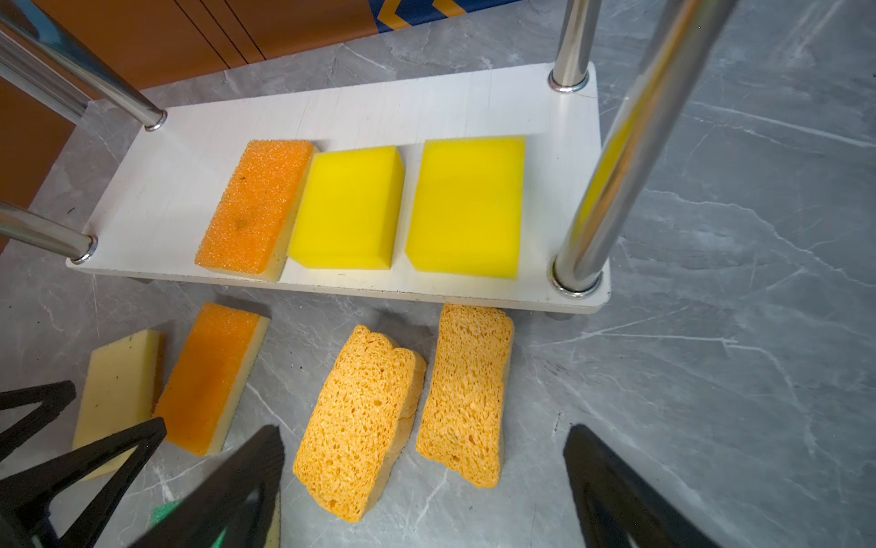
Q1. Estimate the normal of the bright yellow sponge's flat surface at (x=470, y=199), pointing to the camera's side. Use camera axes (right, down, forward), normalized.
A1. [-0.20, -0.34, -0.92]

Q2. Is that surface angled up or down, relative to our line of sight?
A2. Up

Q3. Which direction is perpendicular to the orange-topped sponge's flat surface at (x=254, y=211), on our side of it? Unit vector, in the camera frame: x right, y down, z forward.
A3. [-0.21, -0.34, -0.92]

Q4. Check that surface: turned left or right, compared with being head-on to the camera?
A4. Left

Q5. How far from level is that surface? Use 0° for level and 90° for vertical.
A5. 1 degree

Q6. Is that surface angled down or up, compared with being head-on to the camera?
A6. Up

